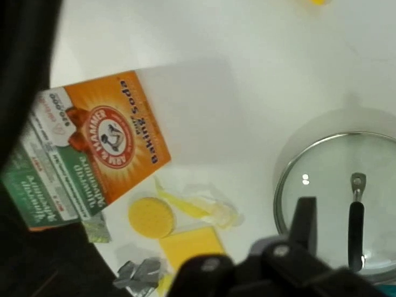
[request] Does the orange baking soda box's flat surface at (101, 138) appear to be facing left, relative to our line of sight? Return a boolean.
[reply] False
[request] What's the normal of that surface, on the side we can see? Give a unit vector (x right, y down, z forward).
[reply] x=0.87, y=-0.17, z=-0.45
